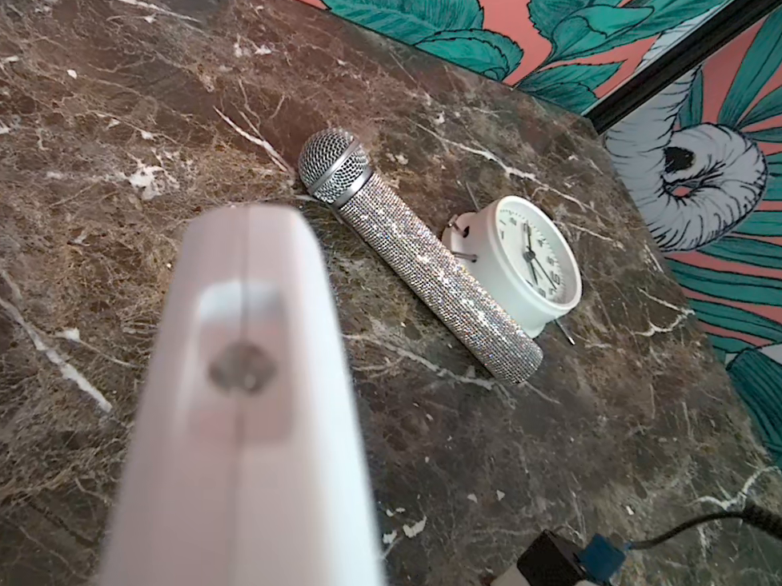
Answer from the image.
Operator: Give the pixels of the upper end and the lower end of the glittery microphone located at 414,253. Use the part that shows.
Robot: 308,141 and 531,377
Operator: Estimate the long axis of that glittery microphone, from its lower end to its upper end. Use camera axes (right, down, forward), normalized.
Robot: x=-0.68, y=-0.68, z=-0.28
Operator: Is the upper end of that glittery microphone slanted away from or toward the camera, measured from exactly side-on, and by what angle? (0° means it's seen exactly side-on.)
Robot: Toward the camera by 17°
